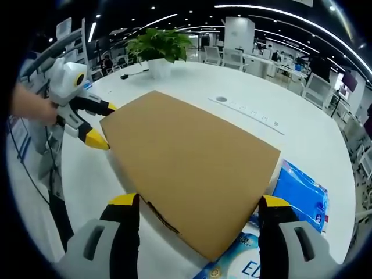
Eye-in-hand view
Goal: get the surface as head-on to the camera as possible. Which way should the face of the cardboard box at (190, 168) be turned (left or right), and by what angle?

Turn it 4 deg right.

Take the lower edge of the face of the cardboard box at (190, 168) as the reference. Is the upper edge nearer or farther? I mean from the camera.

Farther.

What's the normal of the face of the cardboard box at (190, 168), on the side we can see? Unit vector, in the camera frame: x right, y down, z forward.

(-0.08, -0.70, -0.71)

